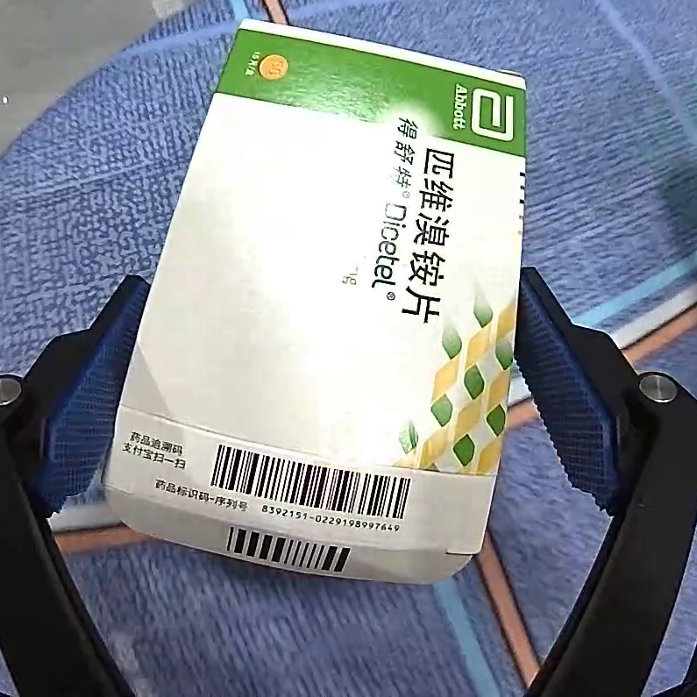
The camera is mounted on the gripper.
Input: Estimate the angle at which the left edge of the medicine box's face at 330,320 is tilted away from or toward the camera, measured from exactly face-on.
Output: toward by 4°
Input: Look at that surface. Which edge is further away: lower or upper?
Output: upper
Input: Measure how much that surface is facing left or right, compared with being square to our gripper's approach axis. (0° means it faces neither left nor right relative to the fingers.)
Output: right by 5°
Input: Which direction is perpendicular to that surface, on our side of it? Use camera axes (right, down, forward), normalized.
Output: x=0.11, y=-0.10, z=-0.99
